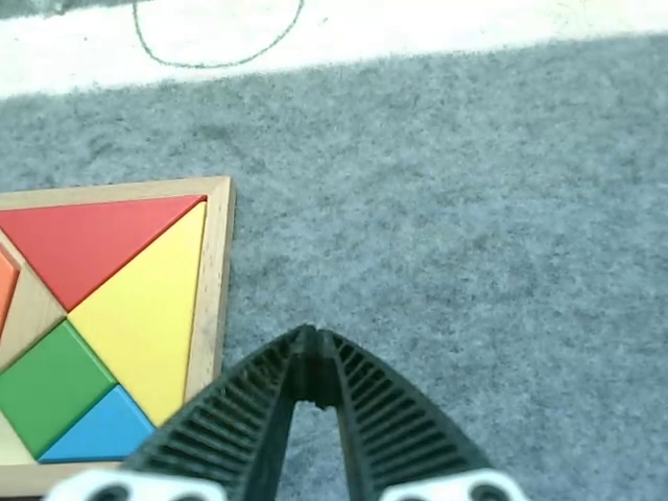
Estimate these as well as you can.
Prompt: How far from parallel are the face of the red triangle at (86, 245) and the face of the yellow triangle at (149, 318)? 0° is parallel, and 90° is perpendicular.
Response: 2°.

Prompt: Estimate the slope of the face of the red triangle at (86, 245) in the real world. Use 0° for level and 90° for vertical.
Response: 0°.

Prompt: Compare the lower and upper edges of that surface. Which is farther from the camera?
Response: Upper.

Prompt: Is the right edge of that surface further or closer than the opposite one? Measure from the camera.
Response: Closer.

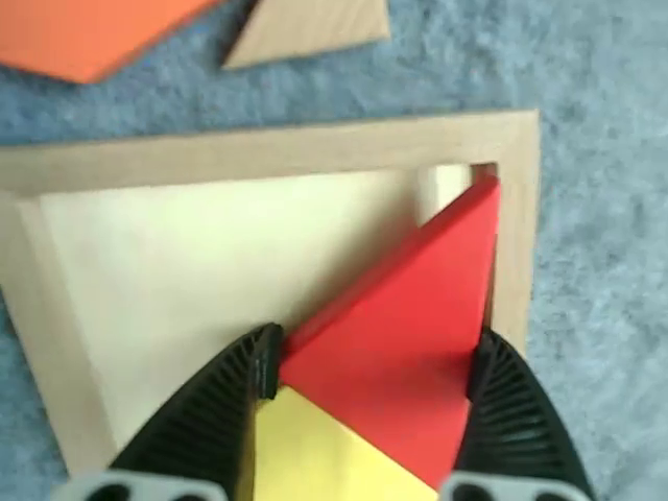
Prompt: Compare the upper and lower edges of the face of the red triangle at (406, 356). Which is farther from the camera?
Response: Lower.

